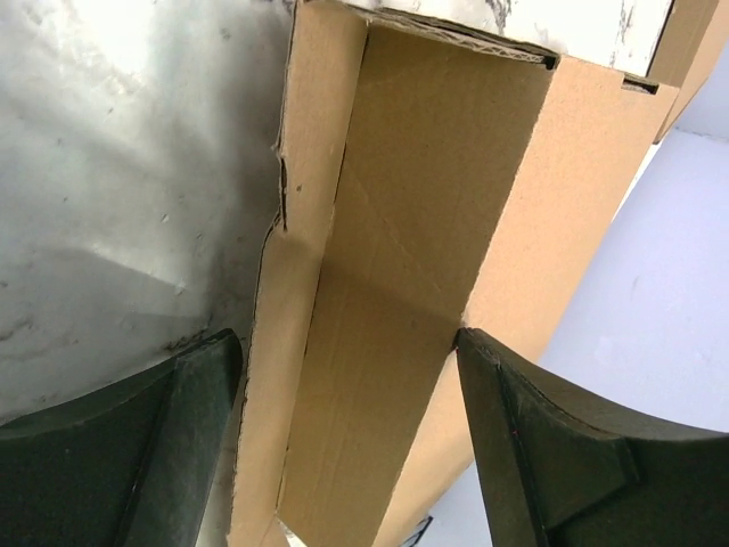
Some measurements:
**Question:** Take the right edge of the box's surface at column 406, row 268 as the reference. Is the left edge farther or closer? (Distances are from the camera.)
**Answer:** farther

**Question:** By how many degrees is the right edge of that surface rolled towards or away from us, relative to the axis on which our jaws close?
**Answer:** 33° towards us

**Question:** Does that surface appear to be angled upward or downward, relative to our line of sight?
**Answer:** downward

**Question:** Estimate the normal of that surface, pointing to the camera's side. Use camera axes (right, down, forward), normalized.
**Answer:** [-0.54, 0.30, -0.79]

